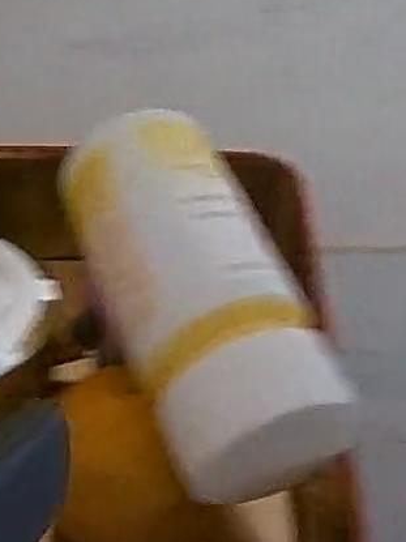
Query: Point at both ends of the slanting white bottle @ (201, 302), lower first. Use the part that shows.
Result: (290, 484) and (115, 118)
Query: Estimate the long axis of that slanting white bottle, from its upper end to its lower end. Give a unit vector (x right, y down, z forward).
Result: (0.37, 0.76, -0.53)
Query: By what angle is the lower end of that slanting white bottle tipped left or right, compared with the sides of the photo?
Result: 26° right
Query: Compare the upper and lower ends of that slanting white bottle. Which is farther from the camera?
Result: the upper end
